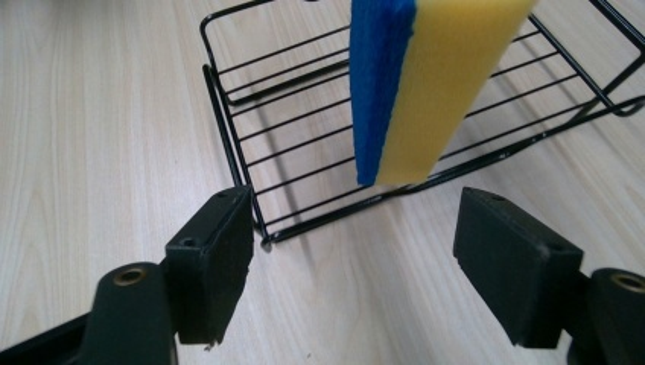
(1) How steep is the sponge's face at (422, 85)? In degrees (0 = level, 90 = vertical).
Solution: 89 deg
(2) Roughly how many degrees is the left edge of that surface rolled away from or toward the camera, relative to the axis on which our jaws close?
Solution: 3 deg toward
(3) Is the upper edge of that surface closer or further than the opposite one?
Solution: closer
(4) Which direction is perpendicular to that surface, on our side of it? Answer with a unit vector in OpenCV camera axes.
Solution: [0.05, 0.91, -0.41]
